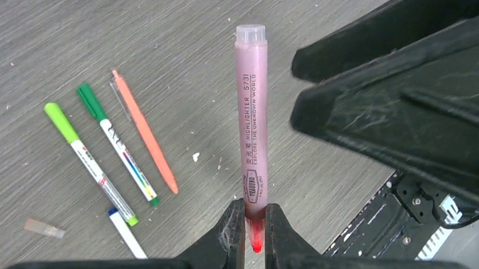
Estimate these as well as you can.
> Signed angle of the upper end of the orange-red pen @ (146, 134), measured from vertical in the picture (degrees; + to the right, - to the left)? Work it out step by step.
Ends: upper (114, 70); lower (176, 193)
Result: -27
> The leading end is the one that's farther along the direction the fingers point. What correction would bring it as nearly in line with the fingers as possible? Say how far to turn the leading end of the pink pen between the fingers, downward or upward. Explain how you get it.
Ends: upper (250, 24); lower (257, 251)
Axis, lower to upper (right, down, forward): (-0.05, -0.91, -0.42)
Fingers: (0.04, -0.70, 0.72)
Result: Turn it downward by 71 deg.
